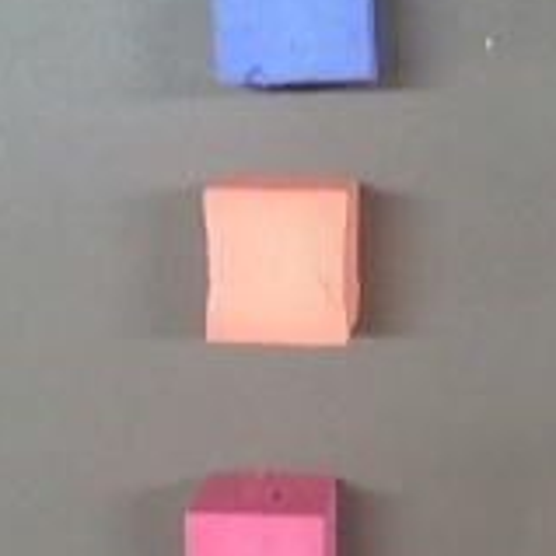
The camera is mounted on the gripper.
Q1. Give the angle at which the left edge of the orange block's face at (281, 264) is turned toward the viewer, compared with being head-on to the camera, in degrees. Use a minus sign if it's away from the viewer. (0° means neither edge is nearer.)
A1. -6

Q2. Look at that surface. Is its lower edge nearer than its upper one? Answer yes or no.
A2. no

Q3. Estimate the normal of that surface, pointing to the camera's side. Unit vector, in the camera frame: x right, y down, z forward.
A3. x=-0.11, y=0.15, z=-0.98

